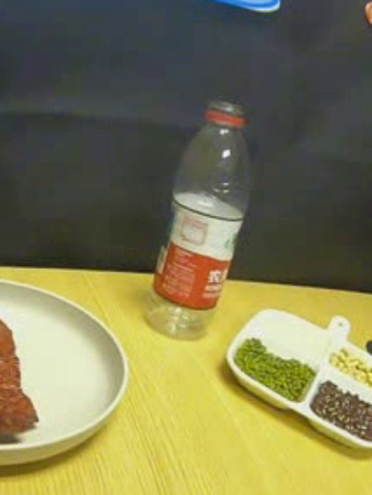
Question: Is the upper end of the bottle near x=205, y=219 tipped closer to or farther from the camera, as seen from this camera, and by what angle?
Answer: 6 deg closer

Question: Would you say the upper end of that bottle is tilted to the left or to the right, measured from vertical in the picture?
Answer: right

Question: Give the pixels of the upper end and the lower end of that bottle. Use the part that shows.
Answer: x=227, y=101 and x=170, y=335

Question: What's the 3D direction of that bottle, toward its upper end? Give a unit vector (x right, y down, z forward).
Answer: [0.26, -0.95, -0.17]

